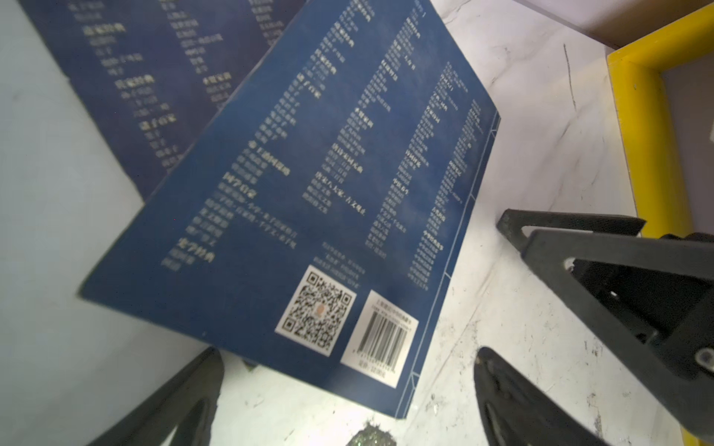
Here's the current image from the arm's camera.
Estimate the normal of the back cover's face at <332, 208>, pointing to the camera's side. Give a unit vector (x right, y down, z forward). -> x=0.55, y=-0.04, z=-0.83
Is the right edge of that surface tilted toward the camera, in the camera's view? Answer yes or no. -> no
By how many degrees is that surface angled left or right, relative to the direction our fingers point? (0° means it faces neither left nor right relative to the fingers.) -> right by 35°
